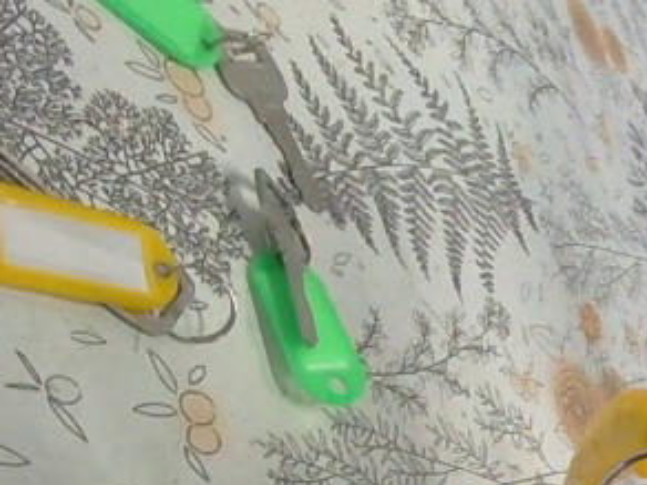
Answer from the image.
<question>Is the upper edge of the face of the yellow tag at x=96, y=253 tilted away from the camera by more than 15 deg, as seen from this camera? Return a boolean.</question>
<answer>True</answer>
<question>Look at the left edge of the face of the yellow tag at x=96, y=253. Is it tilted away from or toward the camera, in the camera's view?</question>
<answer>Toward</answer>
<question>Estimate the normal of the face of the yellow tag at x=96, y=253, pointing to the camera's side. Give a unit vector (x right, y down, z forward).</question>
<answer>[0.64, -0.35, -0.68]</answer>
